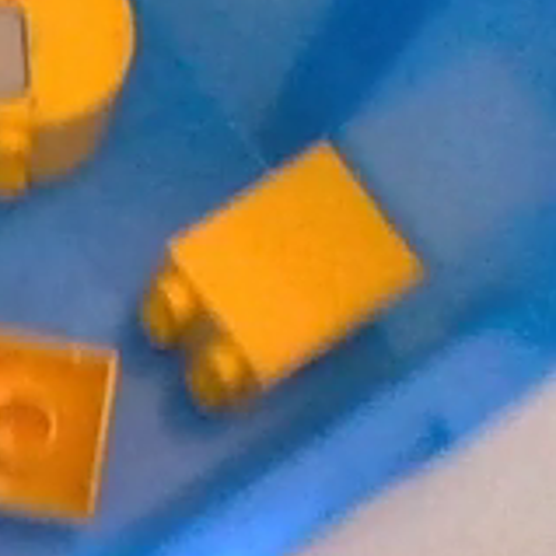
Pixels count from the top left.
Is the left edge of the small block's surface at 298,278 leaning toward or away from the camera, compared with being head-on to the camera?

Toward

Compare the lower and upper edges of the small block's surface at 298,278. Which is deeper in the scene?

Upper

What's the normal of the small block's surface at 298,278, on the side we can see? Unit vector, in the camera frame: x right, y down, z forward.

[0.25, -0.28, -0.93]

